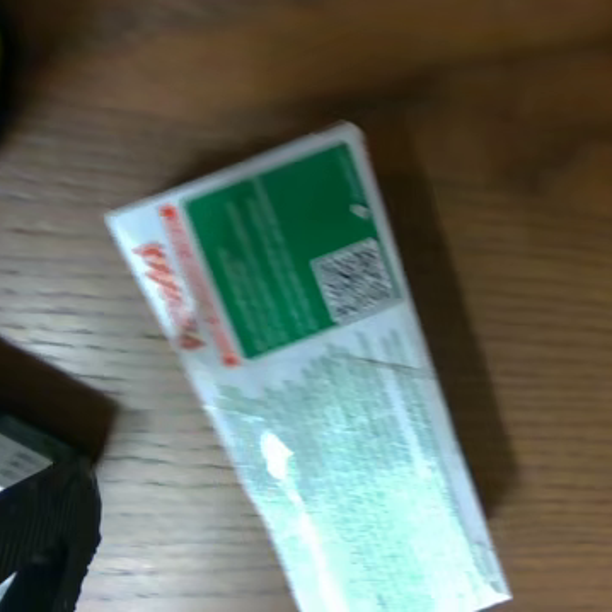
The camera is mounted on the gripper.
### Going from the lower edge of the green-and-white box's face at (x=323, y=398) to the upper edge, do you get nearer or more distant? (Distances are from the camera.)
nearer

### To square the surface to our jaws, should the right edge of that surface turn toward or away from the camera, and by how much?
turn it toward the camera by 7°

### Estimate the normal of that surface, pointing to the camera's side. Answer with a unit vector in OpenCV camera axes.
[-0.01, 0.24, -0.97]

